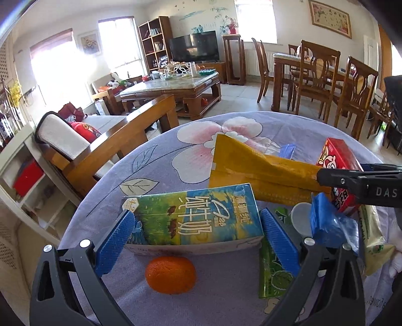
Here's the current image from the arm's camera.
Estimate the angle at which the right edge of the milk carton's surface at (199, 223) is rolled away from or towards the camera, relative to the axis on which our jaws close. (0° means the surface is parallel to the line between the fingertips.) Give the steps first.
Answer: Normal (right, down, forward): [-0.11, -0.65, -0.75]
Line between the fingertips: [1.00, 0.01, 0.04]
Result: Towards by 8°
